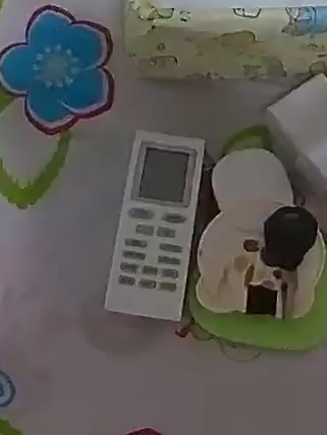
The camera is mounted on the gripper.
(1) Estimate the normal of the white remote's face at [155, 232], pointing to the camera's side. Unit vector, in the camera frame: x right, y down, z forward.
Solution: x=0.01, y=-0.17, z=-0.99
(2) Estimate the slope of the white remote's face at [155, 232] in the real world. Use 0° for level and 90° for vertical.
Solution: 1 deg
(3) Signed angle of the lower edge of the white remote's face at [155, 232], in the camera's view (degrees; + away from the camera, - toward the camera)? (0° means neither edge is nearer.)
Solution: -8
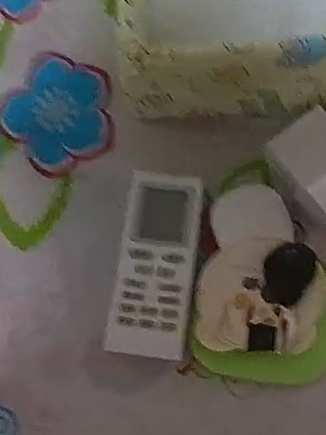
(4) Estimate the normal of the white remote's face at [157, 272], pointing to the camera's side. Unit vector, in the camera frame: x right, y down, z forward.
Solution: x=-0.04, y=-0.20, z=-0.98
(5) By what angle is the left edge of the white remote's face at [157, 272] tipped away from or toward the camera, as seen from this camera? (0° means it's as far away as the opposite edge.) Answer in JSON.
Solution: {"direction": "away", "degrees": 3}
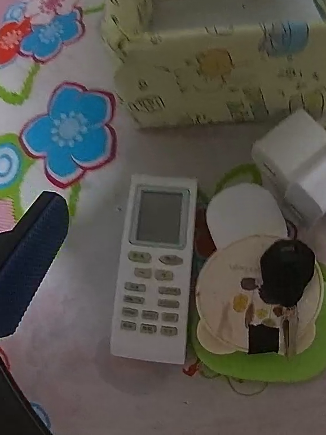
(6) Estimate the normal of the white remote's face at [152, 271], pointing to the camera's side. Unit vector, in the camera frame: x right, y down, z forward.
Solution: x=-0.13, y=-0.27, z=-0.95
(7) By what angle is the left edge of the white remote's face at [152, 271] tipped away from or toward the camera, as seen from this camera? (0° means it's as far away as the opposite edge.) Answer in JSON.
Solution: {"direction": "away", "degrees": 10}
